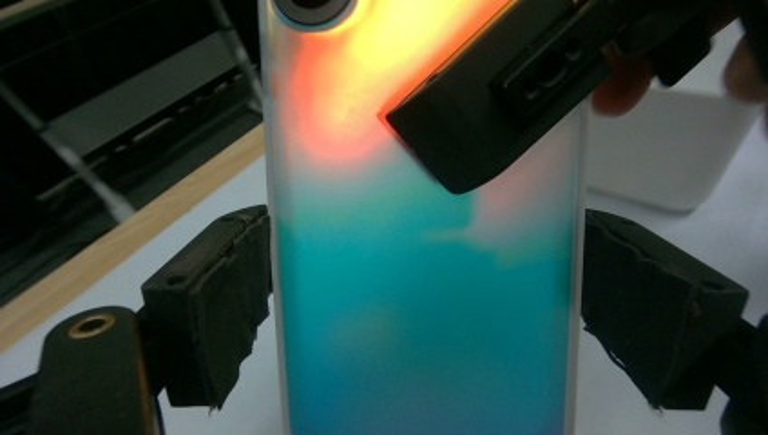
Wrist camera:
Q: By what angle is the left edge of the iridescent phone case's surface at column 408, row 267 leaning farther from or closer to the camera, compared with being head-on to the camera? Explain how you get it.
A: Normal (right, down, forward): x=0.01, y=0.07, z=-1.00
Result: 4° closer to the camera.
